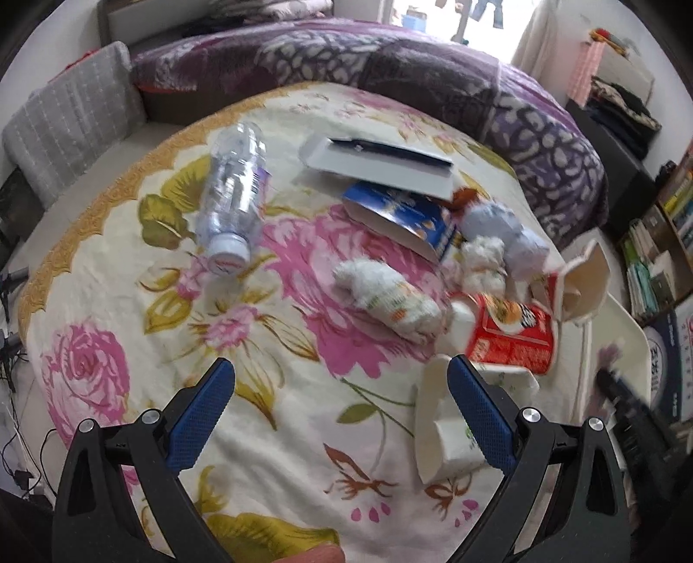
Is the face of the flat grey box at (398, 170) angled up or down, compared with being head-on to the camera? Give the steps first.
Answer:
Normal (right, down, forward): x=-0.15, y=-0.36, z=-0.92
Result: Up.
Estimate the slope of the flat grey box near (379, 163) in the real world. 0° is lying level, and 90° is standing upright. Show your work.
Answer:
Ends: right (454, 184); left (302, 148)
Axis, left to right (right, down, forward): x=0.90, y=0.34, z=-0.27
Up: x=0.10, y=-0.50, z=-0.86
Result: 9 degrees.
